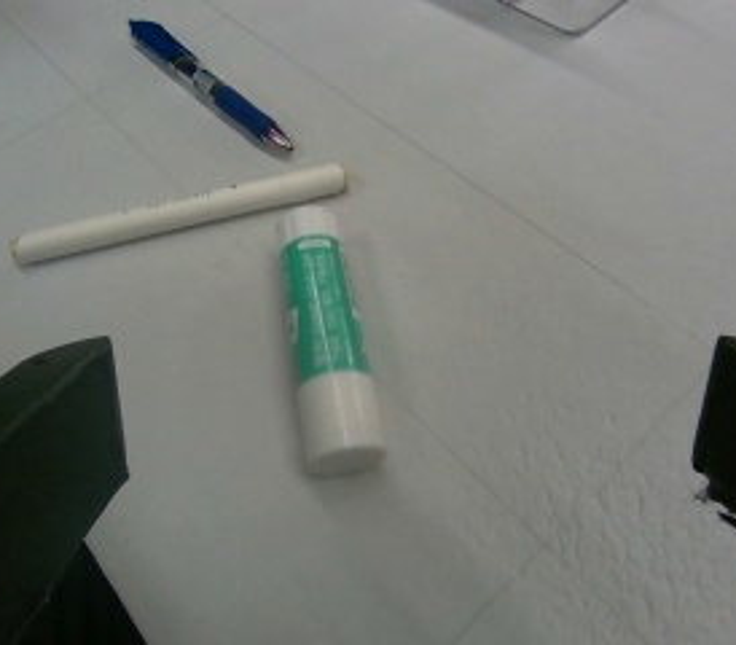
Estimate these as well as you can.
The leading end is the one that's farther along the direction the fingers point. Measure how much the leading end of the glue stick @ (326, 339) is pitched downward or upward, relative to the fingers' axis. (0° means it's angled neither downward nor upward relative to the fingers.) Up by 41°.
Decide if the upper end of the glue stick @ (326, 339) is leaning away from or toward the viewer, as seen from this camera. Away.
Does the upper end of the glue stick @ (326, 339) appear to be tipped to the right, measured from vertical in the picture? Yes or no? No.
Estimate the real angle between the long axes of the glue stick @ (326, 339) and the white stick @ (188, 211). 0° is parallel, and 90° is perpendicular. 89°.
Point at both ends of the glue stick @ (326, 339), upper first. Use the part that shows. (301, 207) and (351, 472)
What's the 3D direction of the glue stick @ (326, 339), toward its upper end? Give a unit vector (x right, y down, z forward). x=-0.20, y=-0.84, z=0.50
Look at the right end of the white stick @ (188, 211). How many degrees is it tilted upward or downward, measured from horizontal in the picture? Up by 13°.
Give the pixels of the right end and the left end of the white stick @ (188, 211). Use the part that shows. (345, 175) and (12, 252)
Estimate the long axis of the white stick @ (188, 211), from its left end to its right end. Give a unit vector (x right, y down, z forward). x=0.97, y=-0.23, z=0.05
